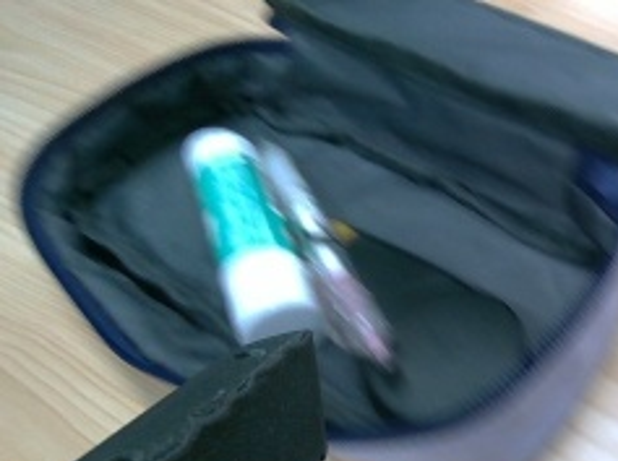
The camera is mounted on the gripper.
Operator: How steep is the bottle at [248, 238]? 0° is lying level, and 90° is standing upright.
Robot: 2°
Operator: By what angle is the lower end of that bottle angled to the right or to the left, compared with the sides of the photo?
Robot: 19° right
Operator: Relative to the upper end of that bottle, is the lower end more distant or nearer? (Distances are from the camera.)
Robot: nearer
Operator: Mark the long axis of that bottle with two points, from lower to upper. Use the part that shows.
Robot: [284, 340] and [209, 127]
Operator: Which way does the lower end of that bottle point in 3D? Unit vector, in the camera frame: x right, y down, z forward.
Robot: [0.24, 0.59, -0.77]
